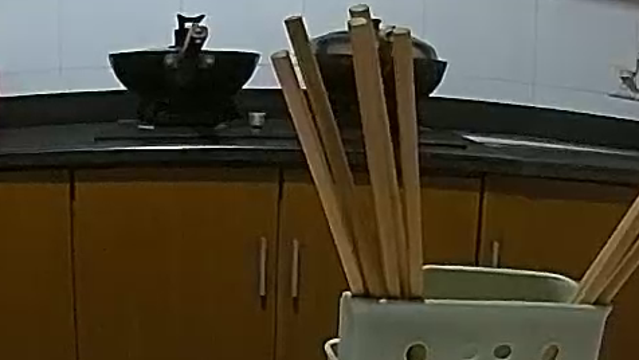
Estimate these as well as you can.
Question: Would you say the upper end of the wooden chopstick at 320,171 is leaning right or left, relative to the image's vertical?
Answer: Left

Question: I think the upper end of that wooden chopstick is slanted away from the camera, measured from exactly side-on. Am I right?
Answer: No

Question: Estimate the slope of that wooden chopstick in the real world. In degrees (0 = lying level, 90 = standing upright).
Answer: 60°

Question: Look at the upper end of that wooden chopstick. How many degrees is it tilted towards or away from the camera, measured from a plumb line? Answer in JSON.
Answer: {"direction": "towards", "degrees": 25}

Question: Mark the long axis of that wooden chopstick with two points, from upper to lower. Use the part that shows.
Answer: 279,50 and 360,293

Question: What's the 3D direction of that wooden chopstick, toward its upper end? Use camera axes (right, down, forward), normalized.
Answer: (-0.27, -0.83, -0.49)

